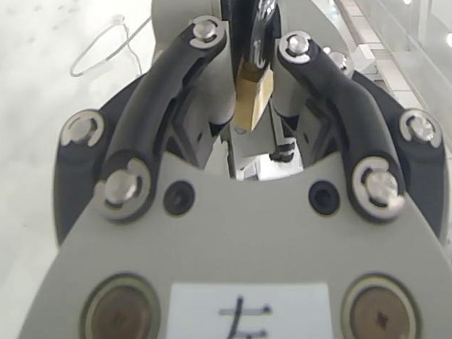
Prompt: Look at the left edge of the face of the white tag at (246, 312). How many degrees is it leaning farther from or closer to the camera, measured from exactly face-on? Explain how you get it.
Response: Normal (right, down, forward): [-0.05, -0.44, -0.89]
Result: 0°.

